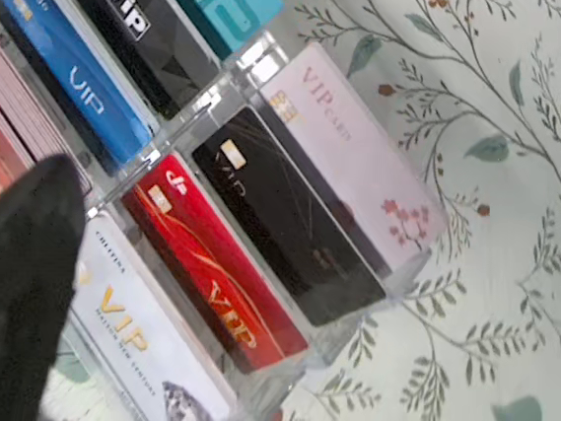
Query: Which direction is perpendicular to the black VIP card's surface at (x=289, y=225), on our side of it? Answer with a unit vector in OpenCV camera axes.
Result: (-0.58, 0.63, -0.52)
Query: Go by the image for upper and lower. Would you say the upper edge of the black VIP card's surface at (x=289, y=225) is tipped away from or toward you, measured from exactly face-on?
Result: toward
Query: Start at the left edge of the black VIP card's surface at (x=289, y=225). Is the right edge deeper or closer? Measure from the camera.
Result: closer
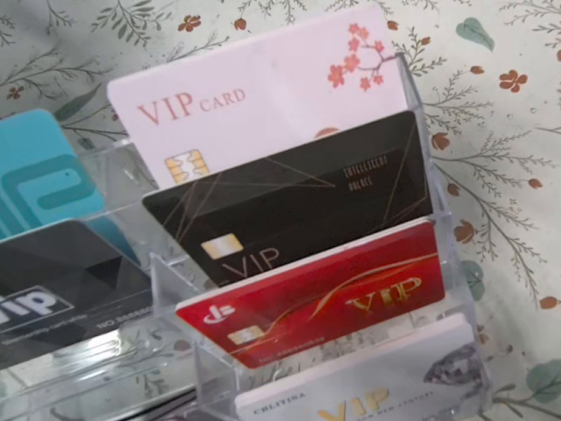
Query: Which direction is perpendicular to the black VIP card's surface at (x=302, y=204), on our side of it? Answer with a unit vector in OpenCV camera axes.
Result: (0.00, 0.65, -0.76)
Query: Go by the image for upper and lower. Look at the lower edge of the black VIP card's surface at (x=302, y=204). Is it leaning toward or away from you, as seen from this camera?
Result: away
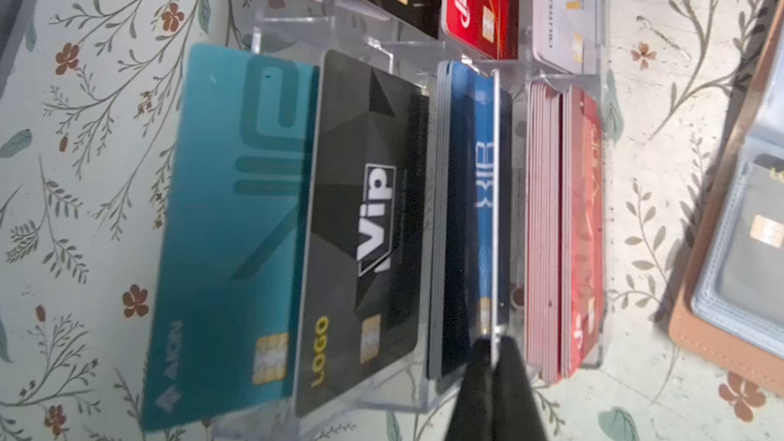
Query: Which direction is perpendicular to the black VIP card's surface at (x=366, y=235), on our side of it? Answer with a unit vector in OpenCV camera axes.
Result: (0.80, 0.07, -0.60)
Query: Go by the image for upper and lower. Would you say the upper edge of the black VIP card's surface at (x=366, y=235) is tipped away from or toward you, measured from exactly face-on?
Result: toward
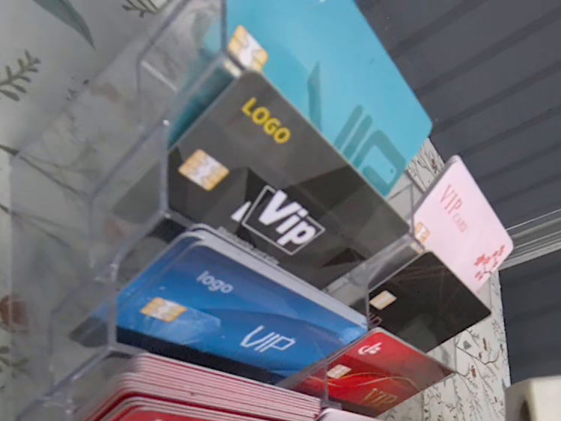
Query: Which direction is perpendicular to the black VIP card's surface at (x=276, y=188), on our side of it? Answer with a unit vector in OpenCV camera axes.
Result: (0.22, 0.75, -0.62)
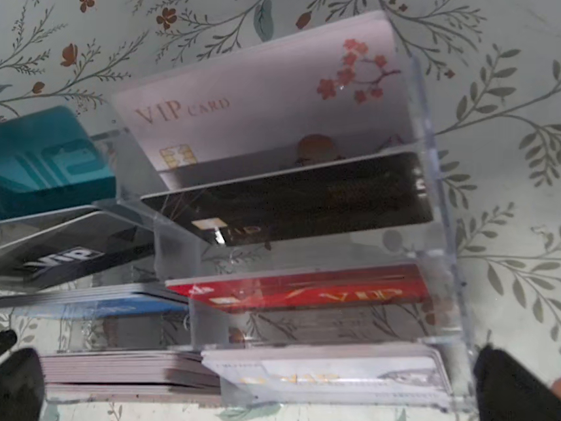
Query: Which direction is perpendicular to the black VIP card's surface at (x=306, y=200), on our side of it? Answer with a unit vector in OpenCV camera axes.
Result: (-0.02, 0.92, -0.39)
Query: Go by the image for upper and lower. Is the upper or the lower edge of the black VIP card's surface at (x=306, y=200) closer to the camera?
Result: upper
